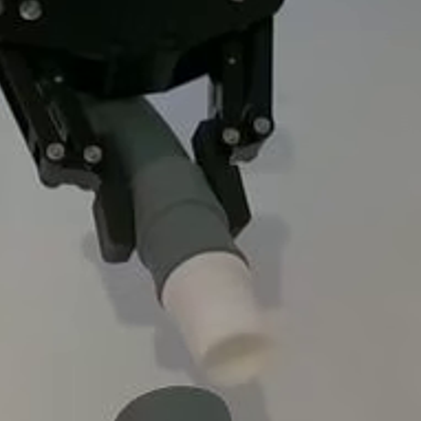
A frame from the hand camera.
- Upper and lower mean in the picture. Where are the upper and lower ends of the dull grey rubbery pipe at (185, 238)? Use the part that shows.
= (122, 85) and (244, 381)
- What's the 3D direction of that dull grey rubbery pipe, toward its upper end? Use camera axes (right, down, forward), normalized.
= [-0.31, -0.68, 0.67]
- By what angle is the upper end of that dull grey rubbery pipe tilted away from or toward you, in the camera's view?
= 42° away from me
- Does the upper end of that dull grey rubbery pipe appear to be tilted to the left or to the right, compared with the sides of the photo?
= to the left
